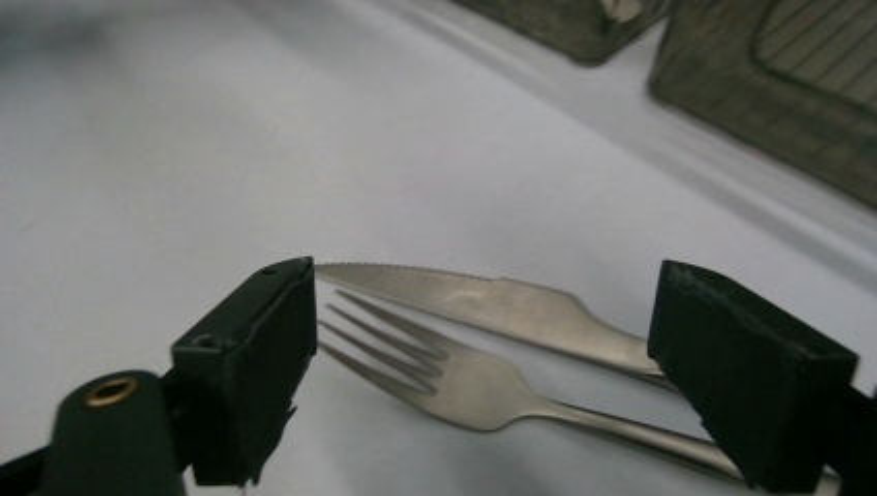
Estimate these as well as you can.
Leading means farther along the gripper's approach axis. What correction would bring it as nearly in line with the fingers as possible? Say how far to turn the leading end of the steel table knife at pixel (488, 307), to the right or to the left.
Turn it 69° right
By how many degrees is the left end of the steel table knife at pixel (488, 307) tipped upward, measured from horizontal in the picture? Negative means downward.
15
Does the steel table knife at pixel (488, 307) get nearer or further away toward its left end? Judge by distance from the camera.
Further away
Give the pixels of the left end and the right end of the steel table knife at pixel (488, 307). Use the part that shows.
(318, 262) and (677, 357)
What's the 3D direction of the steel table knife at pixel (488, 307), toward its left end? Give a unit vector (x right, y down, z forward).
(-0.93, -0.22, 0.29)
